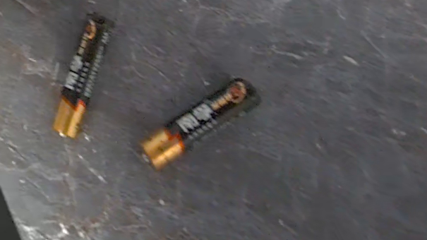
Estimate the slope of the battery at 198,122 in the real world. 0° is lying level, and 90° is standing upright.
1 deg
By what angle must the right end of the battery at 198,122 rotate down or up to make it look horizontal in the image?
Turn it down by 33 deg
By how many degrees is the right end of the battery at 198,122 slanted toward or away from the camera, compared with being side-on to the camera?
Away by 12 deg
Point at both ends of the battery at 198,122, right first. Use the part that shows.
253,86 and 146,156
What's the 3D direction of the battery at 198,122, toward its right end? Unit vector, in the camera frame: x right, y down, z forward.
[0.79, -0.57, 0.23]
